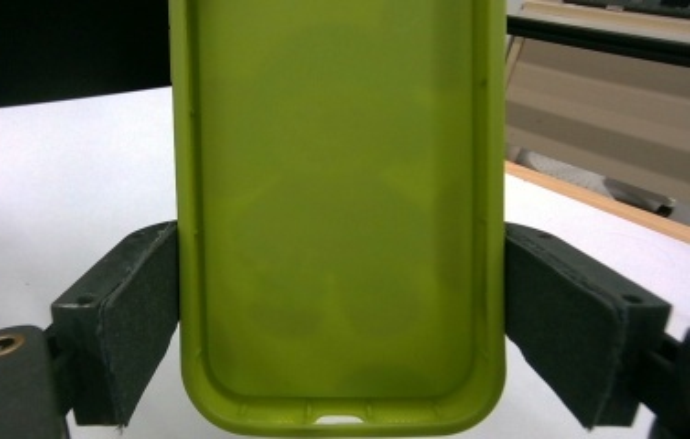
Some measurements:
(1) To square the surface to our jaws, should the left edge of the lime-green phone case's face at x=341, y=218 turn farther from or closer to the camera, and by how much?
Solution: Turn it 2° closer to the camera.
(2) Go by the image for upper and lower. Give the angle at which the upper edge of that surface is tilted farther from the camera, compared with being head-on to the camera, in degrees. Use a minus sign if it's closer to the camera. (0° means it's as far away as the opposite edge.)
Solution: -1
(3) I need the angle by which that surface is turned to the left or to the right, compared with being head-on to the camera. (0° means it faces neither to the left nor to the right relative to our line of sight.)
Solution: 4° right.
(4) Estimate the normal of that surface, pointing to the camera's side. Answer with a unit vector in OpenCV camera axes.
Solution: (0.08, 0.02, -1.00)
